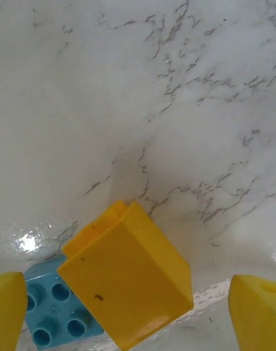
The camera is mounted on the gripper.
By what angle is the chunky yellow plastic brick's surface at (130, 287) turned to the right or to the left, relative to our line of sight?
To the left by 9°
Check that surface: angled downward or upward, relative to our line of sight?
Downward
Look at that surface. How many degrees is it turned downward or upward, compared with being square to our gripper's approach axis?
Upward by 16°
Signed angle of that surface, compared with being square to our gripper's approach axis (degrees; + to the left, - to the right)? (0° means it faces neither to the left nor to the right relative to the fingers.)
8
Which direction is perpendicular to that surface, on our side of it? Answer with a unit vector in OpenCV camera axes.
[-0.10, 0.14, -0.98]
